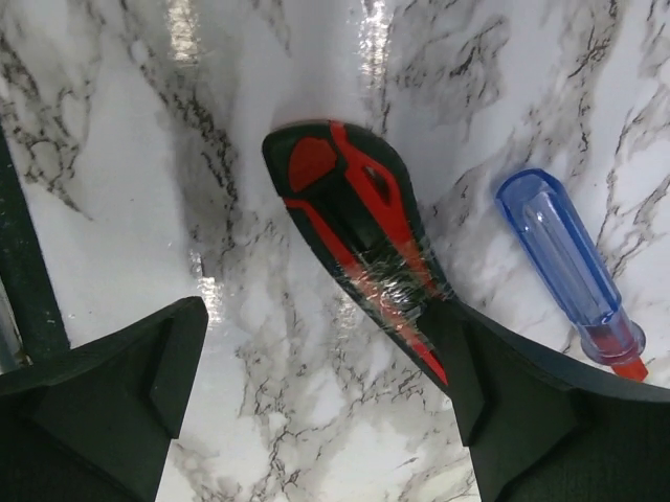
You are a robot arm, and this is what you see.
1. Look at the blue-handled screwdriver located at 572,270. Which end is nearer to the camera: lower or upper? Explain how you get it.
Ends: upper 518,171; lower 634,383
Axis, lower to upper (right, down, forward): (-0.61, -0.69, -0.38)
Result: Upper
